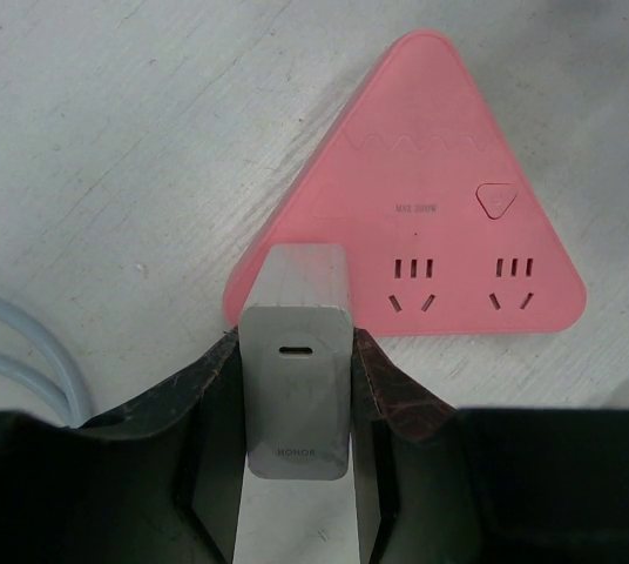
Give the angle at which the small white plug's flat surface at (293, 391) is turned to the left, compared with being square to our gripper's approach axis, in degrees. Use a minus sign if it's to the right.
4
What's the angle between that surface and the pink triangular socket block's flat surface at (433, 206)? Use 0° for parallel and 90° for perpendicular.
10 degrees
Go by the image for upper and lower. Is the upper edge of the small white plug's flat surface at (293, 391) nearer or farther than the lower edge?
nearer
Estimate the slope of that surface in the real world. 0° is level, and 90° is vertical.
17 degrees
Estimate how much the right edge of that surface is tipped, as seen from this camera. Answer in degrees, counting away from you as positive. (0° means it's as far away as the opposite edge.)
-7
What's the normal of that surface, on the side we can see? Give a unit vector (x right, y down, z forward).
x=-0.07, y=0.29, z=-0.95
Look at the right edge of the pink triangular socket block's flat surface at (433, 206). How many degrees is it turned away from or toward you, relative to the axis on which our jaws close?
away from me by 6 degrees
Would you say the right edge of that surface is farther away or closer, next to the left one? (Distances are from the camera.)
farther away
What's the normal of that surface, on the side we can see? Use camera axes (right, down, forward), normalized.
x=0.09, y=0.23, z=-0.97
